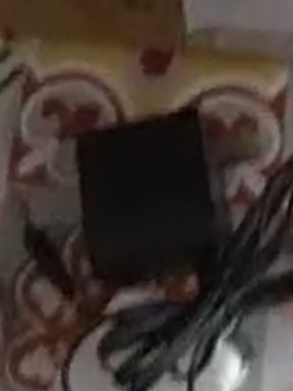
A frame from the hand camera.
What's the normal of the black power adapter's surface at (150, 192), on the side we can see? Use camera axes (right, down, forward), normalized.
[-0.32, -0.36, -0.88]
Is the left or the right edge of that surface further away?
left
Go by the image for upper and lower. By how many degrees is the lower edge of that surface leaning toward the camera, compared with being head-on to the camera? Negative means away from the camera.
22
